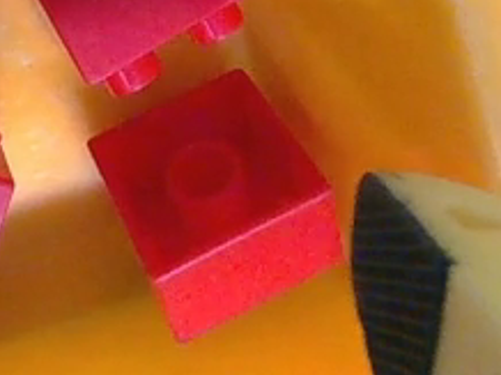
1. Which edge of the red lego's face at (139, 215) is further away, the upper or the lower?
The upper edge.
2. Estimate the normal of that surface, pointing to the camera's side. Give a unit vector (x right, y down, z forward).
(-0.15, -0.57, -0.81)
